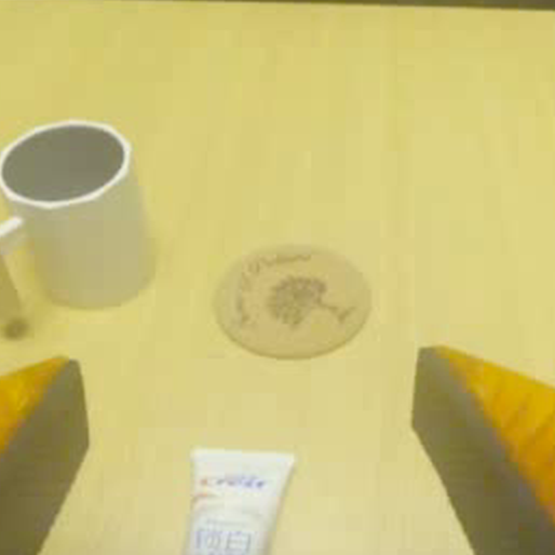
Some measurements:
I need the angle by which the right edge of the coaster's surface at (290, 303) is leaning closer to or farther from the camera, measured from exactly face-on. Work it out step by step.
Normal (right, down, forward): (-0.01, -0.61, -0.79)
Result: 0 deg
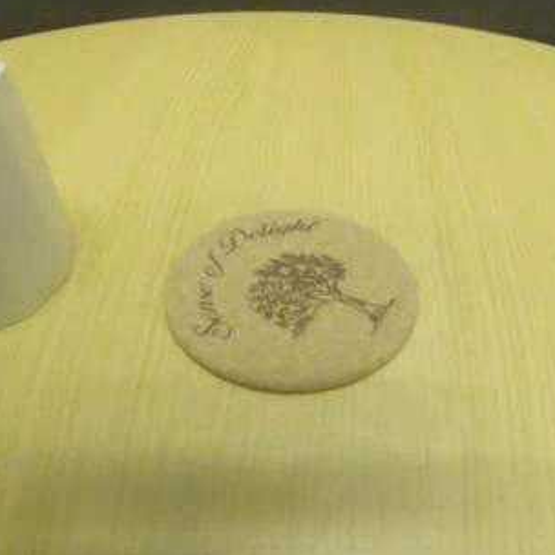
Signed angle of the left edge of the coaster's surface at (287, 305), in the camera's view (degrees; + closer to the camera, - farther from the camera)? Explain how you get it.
Normal (right, down, forward): (0.00, -0.70, -0.71)
Result: 1
